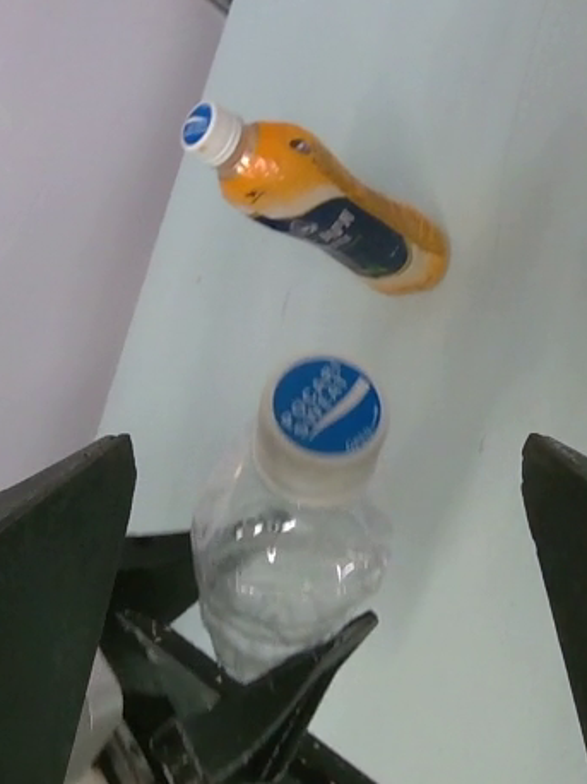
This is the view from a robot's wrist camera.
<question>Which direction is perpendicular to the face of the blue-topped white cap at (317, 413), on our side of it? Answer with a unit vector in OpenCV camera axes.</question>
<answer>x=0.10, y=-0.41, z=-0.90</answer>
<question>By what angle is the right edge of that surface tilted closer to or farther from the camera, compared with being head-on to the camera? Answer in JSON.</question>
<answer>{"direction": "farther", "degrees": 8}</answer>
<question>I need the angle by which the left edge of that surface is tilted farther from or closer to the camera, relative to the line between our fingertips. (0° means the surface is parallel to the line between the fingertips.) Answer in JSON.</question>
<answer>{"direction": "closer", "degrees": 9}</answer>
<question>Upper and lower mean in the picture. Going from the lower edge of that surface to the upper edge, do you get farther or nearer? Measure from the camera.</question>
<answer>farther</answer>
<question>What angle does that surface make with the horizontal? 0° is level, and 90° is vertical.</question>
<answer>49°</answer>
